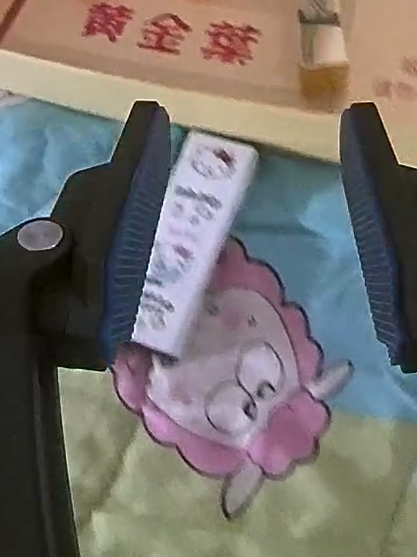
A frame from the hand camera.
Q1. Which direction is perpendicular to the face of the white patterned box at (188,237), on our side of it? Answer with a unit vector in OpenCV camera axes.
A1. (-0.15, -0.27, -0.95)

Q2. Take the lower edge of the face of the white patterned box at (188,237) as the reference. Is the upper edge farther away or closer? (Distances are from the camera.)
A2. farther away

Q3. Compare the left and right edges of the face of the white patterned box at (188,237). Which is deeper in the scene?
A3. the left edge

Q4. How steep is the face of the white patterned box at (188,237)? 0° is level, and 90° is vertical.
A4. 0°

